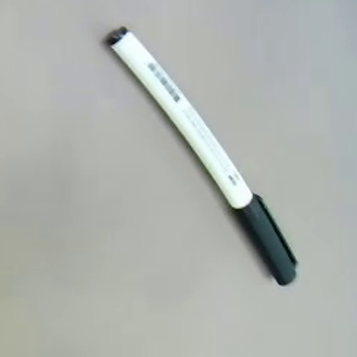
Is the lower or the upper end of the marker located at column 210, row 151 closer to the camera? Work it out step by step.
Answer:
Ends: upper column 113, row 32; lower column 291, row 281
Axis, lower to upper (right, down, forward): (-0.56, -0.71, -0.42)
Result: The upper end.
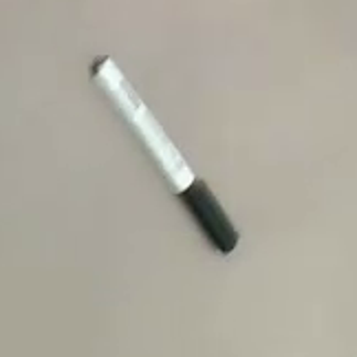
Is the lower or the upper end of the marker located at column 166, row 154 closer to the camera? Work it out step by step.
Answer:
Ends: upper column 96, row 62; lower column 232, row 250
Axis, lower to upper (right, down, forward): (-0.56, -0.76, -0.32)
Result: The upper end.
